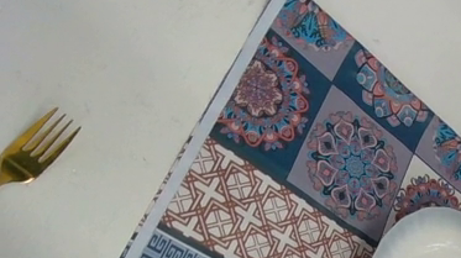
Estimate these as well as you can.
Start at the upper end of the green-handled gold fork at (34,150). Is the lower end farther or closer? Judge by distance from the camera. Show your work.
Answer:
Ends: lower (1,186); upper (66,116)
Axis, upper to lower (right, down, forward): x=-0.55, y=0.72, z=-0.42
Result: Closer
